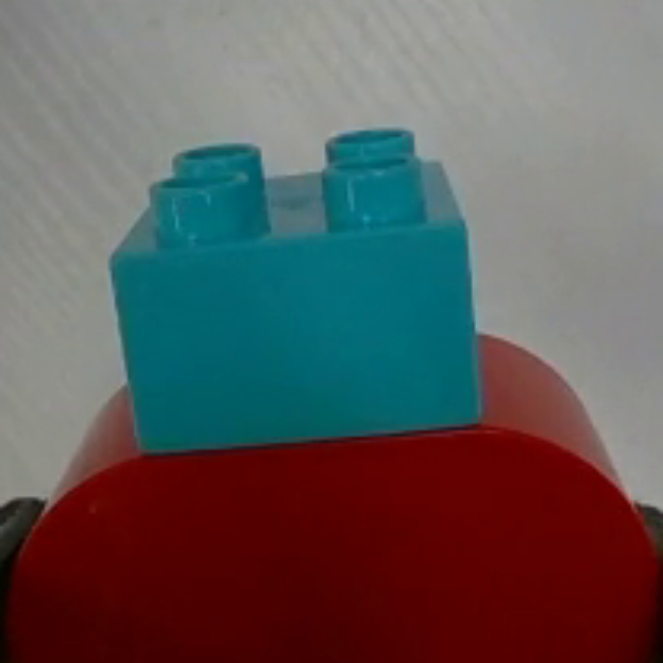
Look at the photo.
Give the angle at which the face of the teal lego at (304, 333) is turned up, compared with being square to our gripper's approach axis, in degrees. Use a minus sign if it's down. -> 32
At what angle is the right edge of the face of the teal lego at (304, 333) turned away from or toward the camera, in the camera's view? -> 1° toward the camera.
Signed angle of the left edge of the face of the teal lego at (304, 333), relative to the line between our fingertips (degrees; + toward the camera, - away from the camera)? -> 1
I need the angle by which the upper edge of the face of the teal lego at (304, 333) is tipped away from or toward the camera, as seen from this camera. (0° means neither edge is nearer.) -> 16° toward the camera.
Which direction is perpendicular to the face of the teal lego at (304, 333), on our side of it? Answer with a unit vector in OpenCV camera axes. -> (0.01, 0.28, -0.96)
